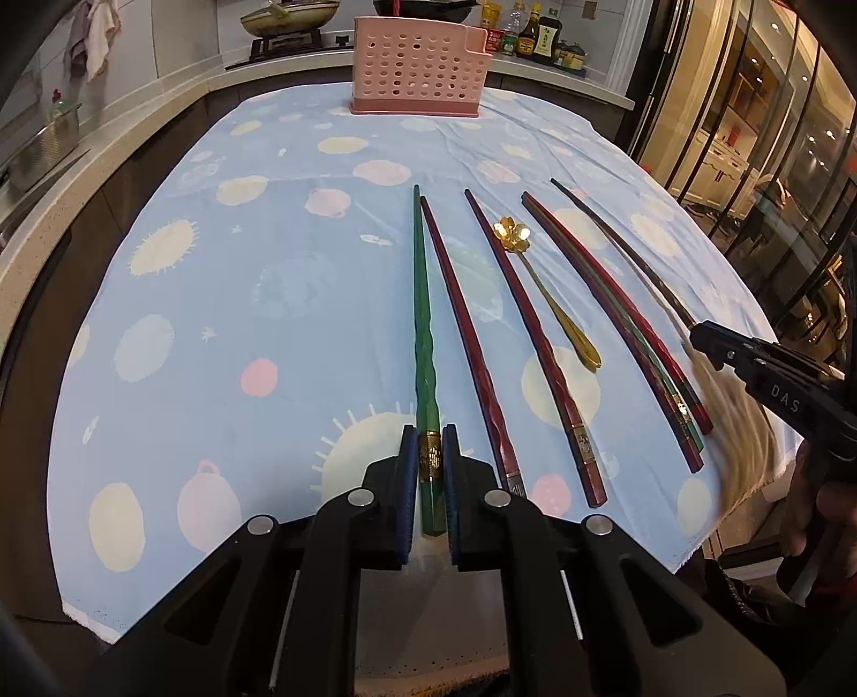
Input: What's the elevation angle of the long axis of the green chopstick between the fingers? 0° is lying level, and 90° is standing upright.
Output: 2 deg.
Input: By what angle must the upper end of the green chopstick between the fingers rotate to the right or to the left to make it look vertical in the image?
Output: Turn it to the right by 3 deg.
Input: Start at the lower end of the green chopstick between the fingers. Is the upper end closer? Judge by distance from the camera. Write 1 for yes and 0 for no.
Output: 0
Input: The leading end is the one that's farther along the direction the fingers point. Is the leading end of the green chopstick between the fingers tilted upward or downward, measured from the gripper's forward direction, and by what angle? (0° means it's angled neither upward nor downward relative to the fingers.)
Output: Upward by 39 deg.
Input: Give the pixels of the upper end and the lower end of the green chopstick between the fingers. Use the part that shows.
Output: [416, 185] and [435, 536]
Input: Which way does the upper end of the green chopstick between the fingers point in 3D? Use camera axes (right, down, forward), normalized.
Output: [-0.05, -0.82, 0.57]
